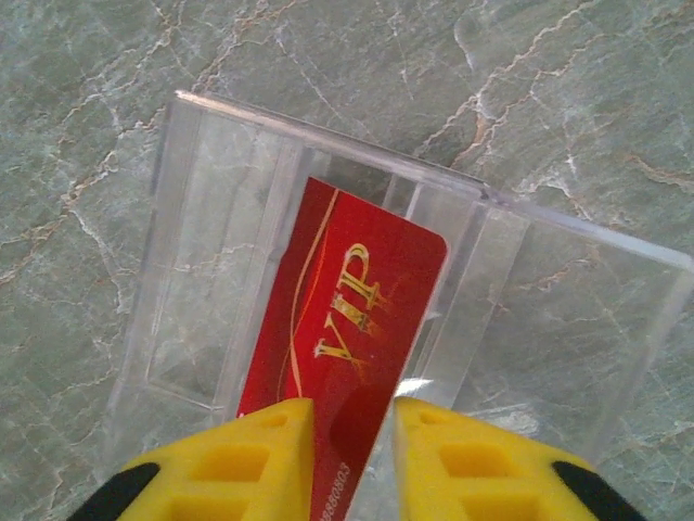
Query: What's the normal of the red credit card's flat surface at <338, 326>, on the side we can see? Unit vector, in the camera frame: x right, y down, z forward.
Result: [-0.69, -0.06, -0.72]
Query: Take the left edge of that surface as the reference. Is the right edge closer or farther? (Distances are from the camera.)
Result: closer
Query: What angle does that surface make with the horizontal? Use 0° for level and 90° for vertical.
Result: 38 degrees
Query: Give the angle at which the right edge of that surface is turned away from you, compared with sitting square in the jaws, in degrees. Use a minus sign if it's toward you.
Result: -43
